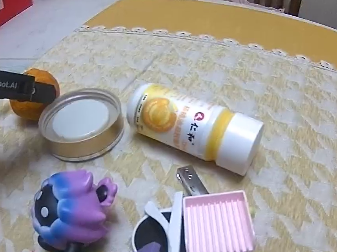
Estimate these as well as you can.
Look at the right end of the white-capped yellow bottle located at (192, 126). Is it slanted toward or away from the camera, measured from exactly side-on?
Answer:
Toward
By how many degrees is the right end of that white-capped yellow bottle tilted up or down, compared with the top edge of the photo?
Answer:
21° down
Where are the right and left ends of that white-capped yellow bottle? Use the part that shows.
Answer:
(256, 152) and (128, 103)
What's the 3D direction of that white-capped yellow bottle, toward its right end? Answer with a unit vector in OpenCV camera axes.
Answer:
(0.86, 0.33, -0.38)
